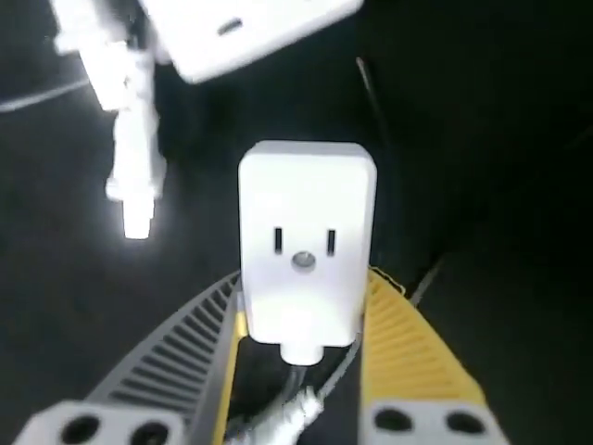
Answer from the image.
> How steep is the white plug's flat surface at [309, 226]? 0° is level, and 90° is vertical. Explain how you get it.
Normal (right, down, forward): x=-0.05, y=0.37, z=-0.93
Up: x=0.02, y=0.46, z=-0.89
Result: 7 degrees
